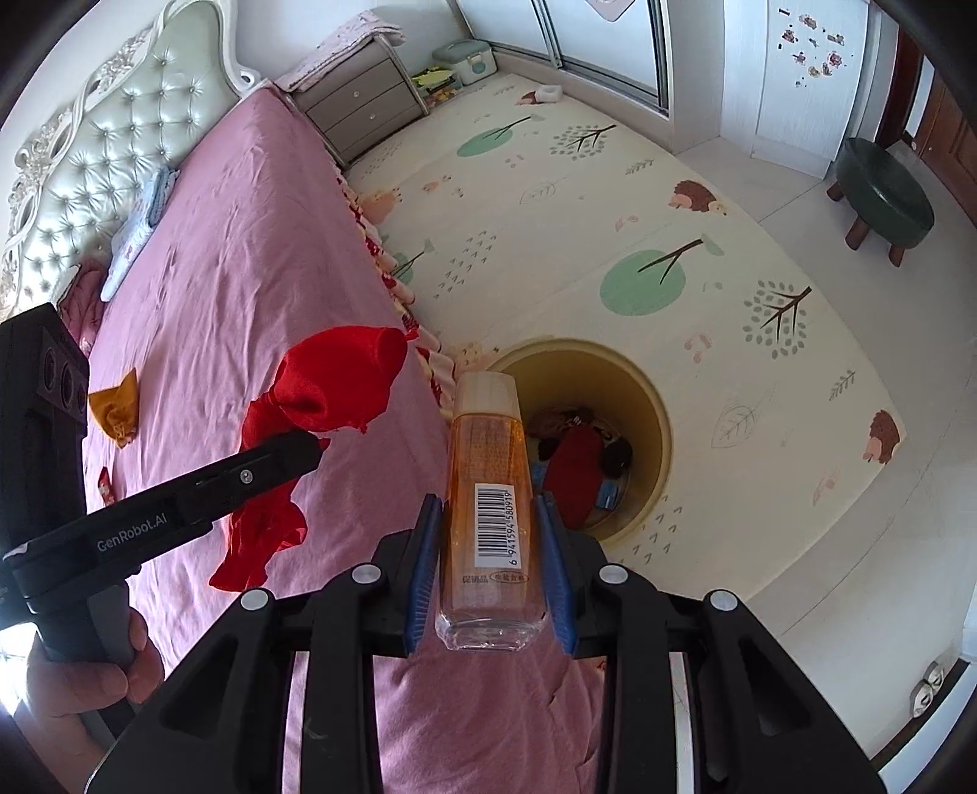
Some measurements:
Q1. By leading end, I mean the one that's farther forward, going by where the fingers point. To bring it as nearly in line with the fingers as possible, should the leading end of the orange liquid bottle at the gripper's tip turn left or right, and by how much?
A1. Turn it 2° right

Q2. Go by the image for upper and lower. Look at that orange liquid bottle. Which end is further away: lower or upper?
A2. The upper end

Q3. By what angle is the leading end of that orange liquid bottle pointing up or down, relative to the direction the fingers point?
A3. 26° up

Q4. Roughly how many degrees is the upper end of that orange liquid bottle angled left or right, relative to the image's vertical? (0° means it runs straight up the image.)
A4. 3° left

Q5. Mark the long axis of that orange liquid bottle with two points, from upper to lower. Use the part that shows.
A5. [482, 372] and [495, 651]

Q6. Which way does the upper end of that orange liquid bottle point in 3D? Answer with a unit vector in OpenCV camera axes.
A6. [-0.04, -0.63, 0.77]

